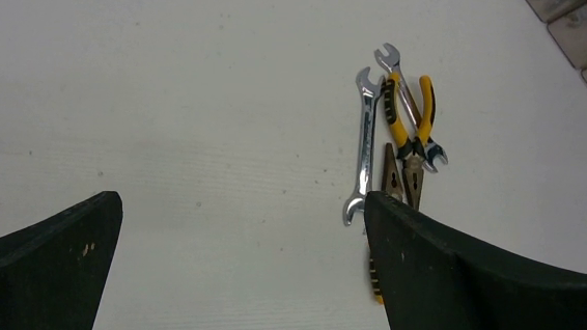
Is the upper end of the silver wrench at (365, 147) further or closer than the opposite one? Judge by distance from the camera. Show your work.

Ends: upper (373, 67); lower (357, 227)
Axis, lower to upper (right, down, forward): x=0.14, y=-0.96, z=0.22
Result: Further.

